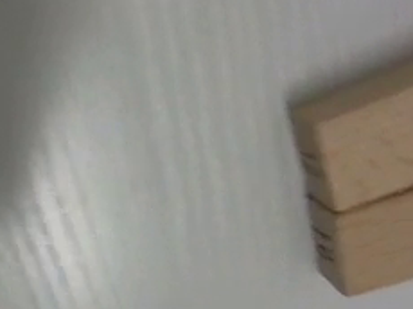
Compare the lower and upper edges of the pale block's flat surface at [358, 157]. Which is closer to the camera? Upper.
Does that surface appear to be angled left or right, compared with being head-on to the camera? Right.
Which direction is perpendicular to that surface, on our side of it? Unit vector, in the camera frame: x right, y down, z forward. (0.35, 0.32, -0.88)
